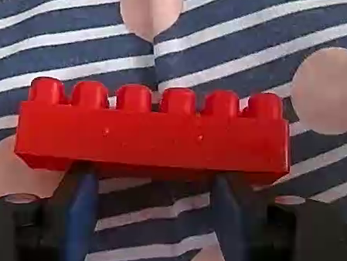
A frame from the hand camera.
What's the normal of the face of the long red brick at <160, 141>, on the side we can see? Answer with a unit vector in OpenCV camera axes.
x=0.04, y=-0.24, z=-0.97
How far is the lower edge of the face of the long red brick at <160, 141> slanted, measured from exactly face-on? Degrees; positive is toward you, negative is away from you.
13
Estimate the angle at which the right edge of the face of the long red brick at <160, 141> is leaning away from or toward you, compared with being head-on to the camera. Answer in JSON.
{"direction": "away", "degrees": 1}
